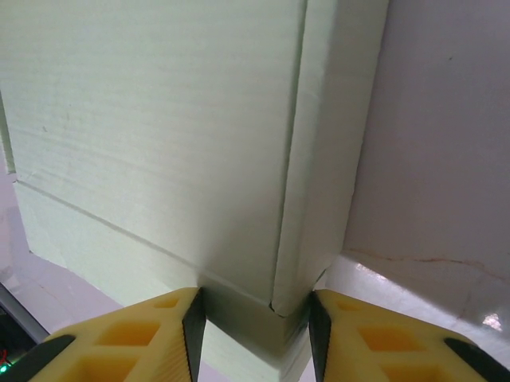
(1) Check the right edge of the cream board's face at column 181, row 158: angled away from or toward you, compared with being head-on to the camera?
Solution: Toward me.
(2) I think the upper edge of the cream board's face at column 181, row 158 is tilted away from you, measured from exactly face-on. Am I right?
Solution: No.
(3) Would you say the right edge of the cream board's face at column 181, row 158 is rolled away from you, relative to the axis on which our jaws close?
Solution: No.
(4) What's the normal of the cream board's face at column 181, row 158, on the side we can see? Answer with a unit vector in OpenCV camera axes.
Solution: (-0.54, 0.24, -0.81)
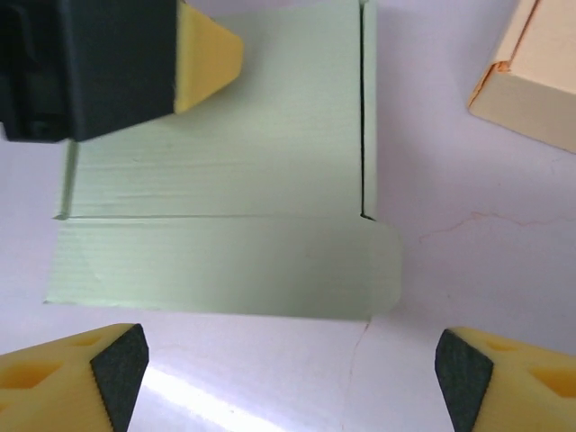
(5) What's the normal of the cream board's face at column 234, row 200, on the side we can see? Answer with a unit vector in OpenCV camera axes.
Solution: (-0.21, -0.21, -0.95)
